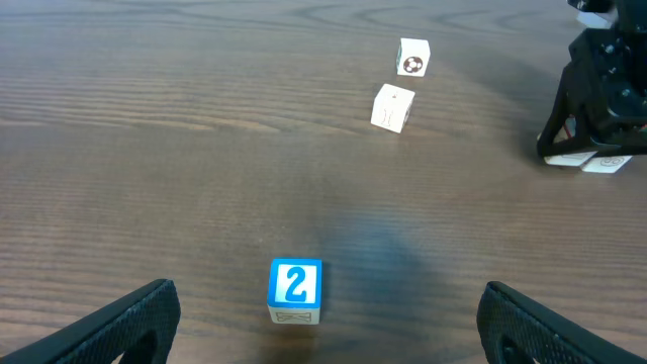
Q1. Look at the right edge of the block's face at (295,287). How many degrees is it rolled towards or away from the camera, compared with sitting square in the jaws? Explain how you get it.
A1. Normal (right, down, forward): (-0.02, -0.58, -0.81)
Line between the fingertips: (1.00, 0.01, -0.01)
Result: towards the camera by 1°

